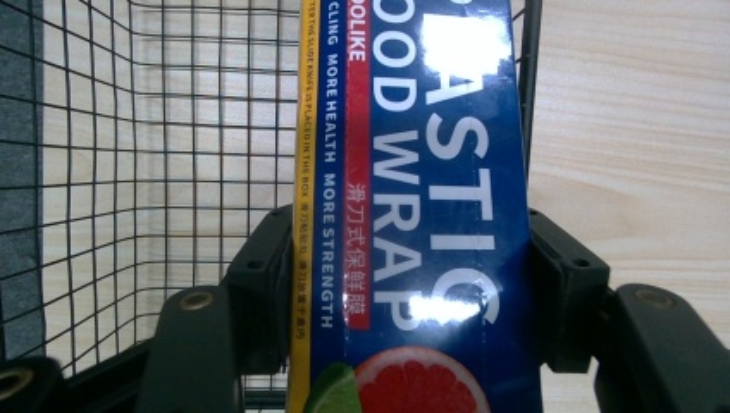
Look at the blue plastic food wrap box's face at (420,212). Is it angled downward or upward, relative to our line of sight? up
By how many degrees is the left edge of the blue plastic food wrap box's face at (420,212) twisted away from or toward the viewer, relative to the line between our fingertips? 3° toward
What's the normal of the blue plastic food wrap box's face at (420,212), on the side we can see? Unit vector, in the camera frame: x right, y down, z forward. x=0.05, y=-0.17, z=-0.98
